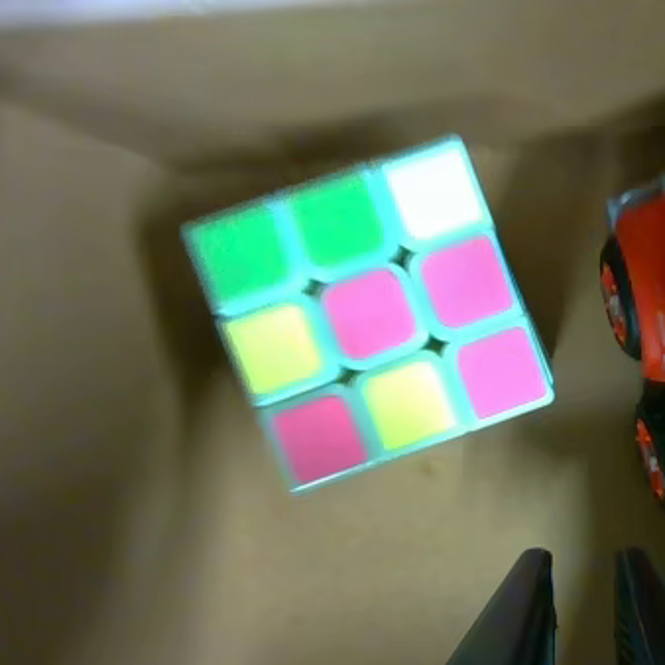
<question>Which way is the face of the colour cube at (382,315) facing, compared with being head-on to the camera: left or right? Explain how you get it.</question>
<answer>Normal (right, down, forward): x=-0.29, y=0.03, z=-0.96
Result: Left.</answer>
